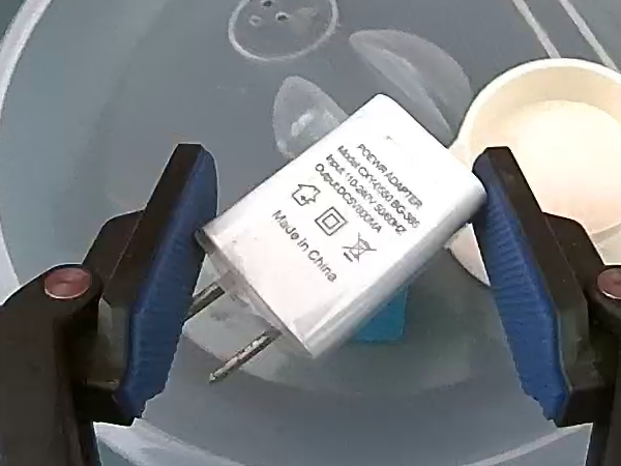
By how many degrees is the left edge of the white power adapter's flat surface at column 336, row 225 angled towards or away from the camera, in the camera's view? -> 3 degrees towards
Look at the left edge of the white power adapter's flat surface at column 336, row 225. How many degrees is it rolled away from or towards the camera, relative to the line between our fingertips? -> 3 degrees towards
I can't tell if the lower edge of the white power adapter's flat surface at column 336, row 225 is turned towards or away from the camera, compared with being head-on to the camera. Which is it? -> towards
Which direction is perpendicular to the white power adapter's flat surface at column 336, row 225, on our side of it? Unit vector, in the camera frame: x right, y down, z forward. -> (0.01, -0.24, -0.97)
